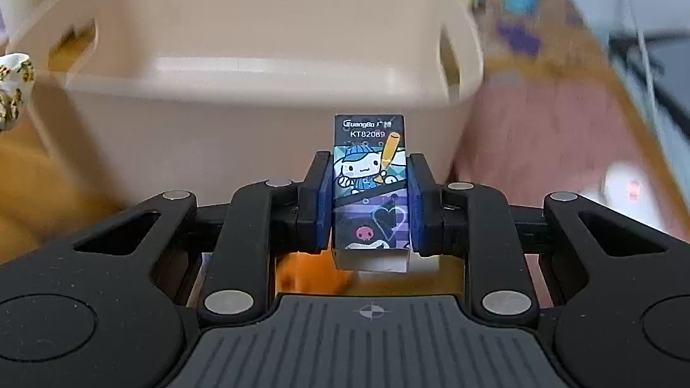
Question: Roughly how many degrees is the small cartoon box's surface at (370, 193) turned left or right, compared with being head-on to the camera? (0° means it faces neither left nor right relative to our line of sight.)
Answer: left by 3°

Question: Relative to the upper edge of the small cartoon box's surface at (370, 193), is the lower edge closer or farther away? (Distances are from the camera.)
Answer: closer

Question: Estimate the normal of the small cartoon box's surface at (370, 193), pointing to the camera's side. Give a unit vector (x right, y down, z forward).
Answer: [-0.08, -0.62, -0.78]

